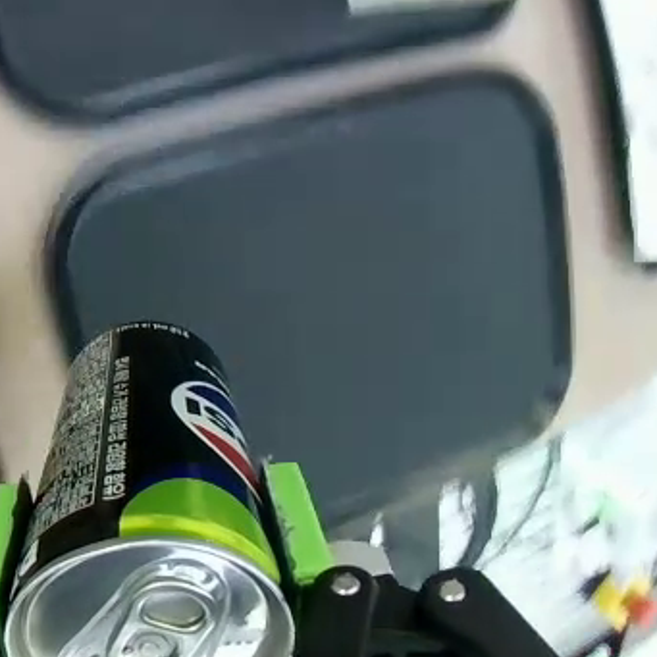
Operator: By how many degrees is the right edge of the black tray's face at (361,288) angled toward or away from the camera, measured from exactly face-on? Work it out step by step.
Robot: Normal (right, down, forward): [0.42, 0.28, -0.86]
Result: away by 28°
